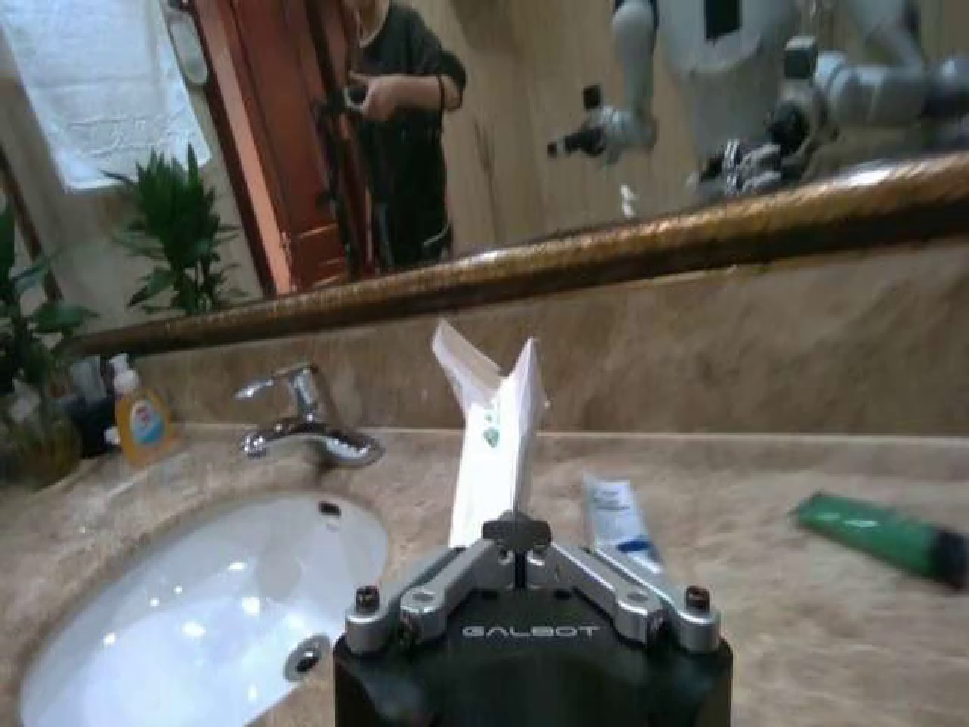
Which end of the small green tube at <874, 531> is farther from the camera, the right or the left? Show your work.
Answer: Ends: right <968, 567>; left <797, 502>
Axis, left to right (right, down, forward): (0.43, 0.09, -0.90)
Result: The left end
